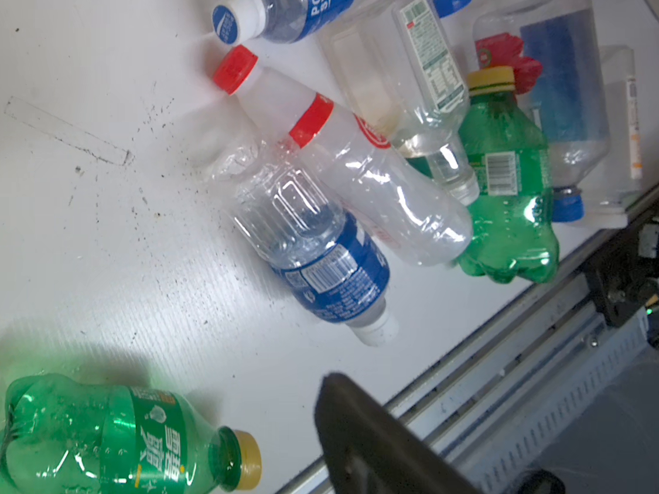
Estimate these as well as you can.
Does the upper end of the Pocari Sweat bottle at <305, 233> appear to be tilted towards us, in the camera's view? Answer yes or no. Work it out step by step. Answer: Ends: upper <235, 145>; lower <389, 340>
Axis, lower to upper (right, down, forward): [-0.51, -0.69, -0.51]
Result: yes
